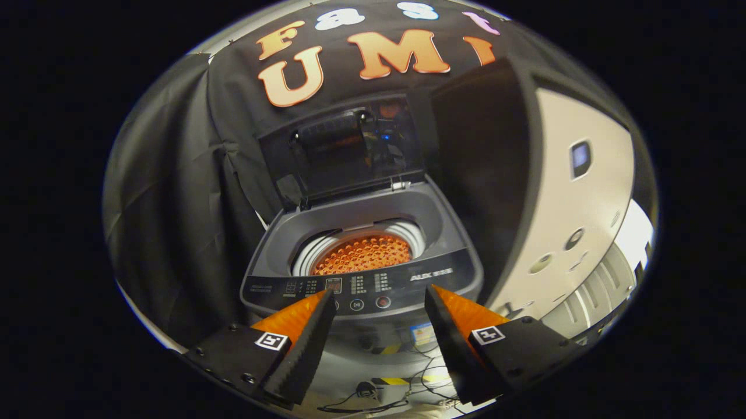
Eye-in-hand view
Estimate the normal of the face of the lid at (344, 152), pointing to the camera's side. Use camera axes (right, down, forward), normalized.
x=0.03, y=0.46, z=-0.89
